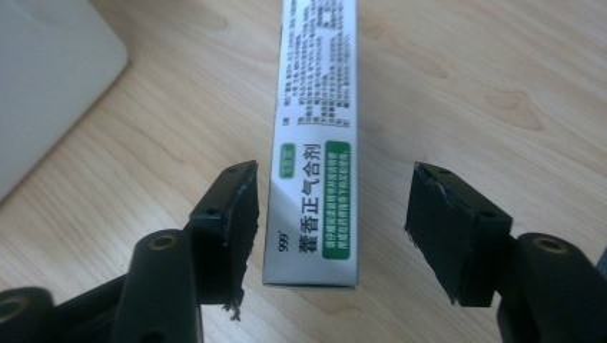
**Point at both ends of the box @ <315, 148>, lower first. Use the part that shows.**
<318, 287> and <312, 0>

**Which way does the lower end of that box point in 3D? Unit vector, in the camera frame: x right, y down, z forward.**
(0.01, 0.97, -0.25)

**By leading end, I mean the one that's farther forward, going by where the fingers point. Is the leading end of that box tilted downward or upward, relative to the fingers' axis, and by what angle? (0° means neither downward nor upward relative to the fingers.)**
58 degrees up

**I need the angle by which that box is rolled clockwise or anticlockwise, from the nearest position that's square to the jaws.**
1 degree anticlockwise

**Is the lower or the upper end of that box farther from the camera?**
upper

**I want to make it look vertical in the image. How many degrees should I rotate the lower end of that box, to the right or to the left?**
turn it 1 degree left

